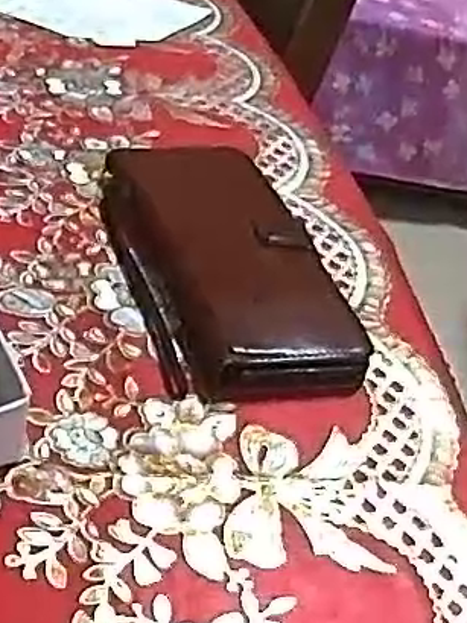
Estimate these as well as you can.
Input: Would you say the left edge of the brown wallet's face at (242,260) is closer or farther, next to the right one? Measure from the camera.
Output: Closer
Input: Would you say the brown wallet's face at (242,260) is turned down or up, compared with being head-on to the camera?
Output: Up
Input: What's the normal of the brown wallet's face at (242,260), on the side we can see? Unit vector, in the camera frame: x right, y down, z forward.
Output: x=0.21, y=-0.75, z=-0.63
